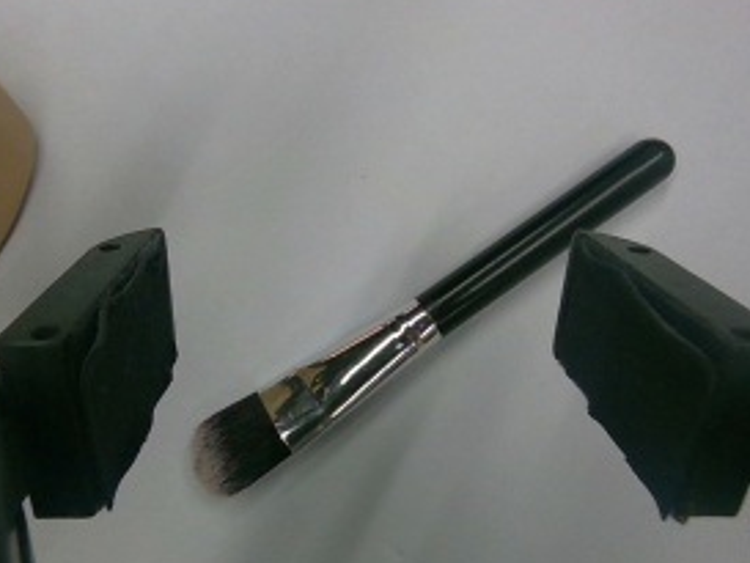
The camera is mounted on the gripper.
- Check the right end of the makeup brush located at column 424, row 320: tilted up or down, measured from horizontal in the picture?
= Up.
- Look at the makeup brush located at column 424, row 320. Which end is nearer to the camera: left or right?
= Left.
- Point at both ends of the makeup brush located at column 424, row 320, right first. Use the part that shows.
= column 668, row 145 and column 201, row 479
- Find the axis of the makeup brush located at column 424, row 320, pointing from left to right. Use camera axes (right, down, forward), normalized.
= x=0.81, y=-0.58, z=0.11
